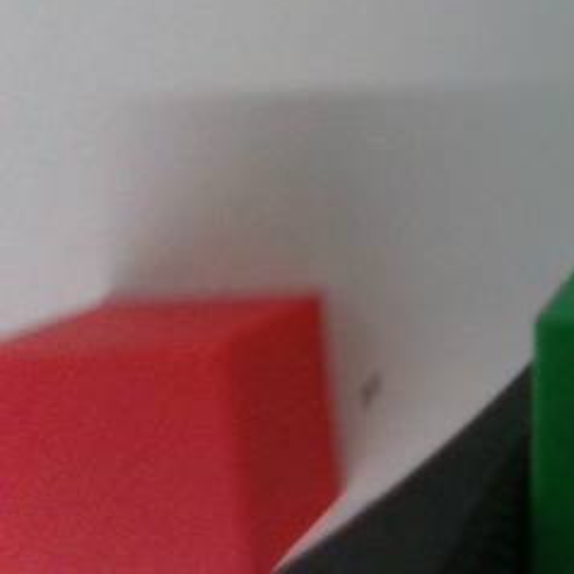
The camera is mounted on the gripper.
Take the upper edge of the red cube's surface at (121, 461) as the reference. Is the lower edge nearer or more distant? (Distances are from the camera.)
more distant
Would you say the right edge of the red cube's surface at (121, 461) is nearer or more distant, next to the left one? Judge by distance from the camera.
nearer
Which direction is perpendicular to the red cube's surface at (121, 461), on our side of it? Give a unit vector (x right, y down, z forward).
x=-0.28, y=0.14, z=-0.95
